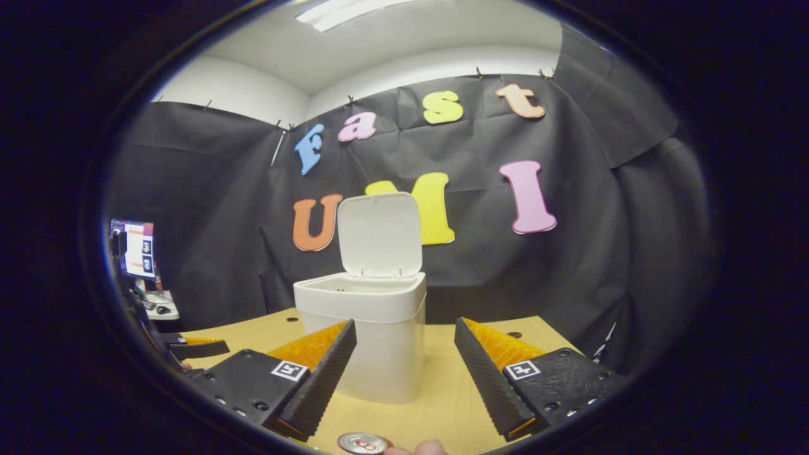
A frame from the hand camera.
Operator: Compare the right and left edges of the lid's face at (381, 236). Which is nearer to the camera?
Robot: the right edge
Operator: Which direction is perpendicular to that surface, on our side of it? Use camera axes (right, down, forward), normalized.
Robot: x=-0.24, y=-0.01, z=-0.97
